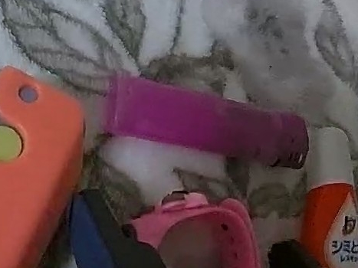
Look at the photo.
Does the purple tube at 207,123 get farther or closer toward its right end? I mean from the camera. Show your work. Ends: right 307,147; left 106,100
Axis, left to right (right, down, forward): [0.87, 0.19, 0.45]
Result: farther
